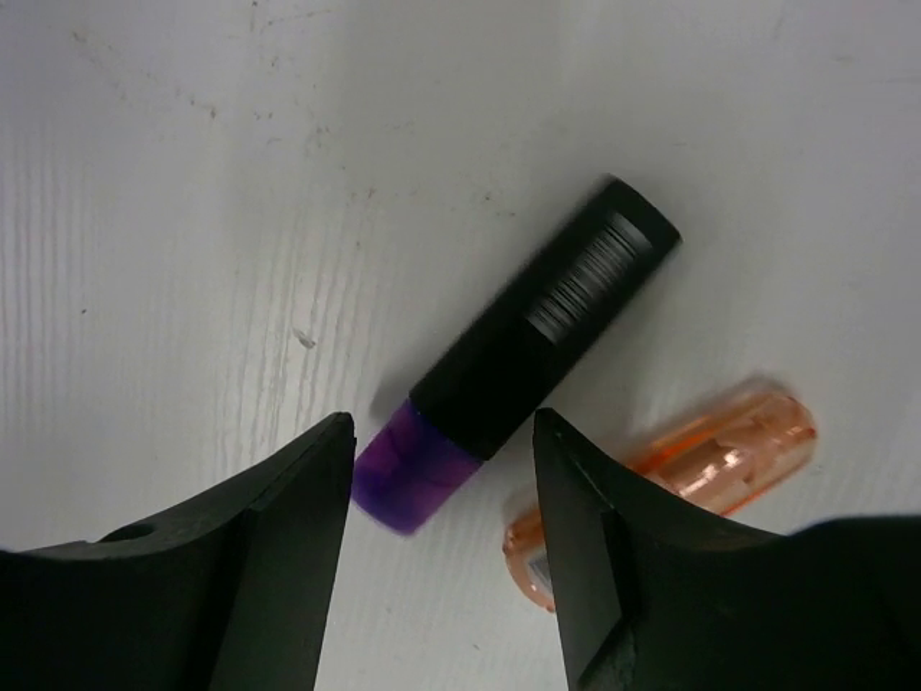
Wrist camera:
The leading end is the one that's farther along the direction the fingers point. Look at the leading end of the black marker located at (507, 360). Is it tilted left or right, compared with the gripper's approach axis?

Right

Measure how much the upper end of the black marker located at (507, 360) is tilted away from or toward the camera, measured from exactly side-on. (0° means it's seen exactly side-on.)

Toward by 7°

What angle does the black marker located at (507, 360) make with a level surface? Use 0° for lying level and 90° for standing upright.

7°

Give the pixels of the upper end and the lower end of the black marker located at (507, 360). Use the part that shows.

(644, 198) and (372, 518)

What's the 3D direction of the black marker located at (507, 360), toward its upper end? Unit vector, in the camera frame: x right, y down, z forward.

x=0.63, y=-0.76, z=-0.15

